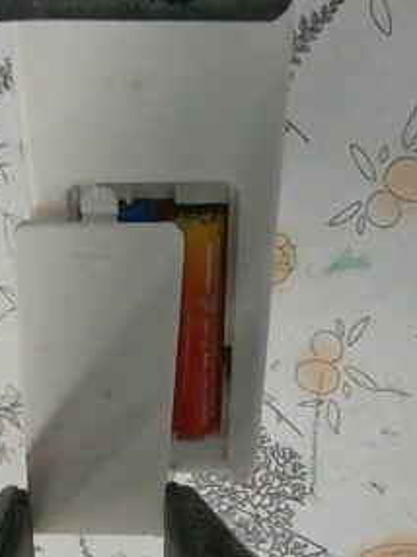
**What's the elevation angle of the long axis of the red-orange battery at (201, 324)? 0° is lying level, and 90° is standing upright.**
5°.

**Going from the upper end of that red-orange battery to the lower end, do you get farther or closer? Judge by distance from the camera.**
Farther.

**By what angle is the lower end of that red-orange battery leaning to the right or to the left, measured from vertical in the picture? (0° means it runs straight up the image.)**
4° to the left.

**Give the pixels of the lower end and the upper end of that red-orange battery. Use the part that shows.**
(194, 440) and (209, 206)

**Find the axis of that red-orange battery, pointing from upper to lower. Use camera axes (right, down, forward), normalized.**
(-0.05, 0.93, 0.36)

